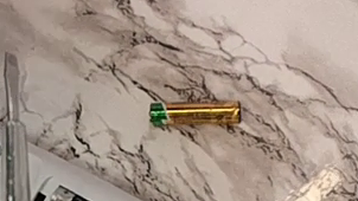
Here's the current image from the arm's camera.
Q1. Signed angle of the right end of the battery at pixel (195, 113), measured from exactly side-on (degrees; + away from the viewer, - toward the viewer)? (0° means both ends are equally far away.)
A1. -1

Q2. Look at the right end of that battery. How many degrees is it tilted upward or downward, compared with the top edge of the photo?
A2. Upward by 1 degree

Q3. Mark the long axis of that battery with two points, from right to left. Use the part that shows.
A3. (240, 112) and (149, 114)

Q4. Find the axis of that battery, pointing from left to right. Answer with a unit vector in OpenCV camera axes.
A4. x=1.00, y=-0.05, z=-0.05

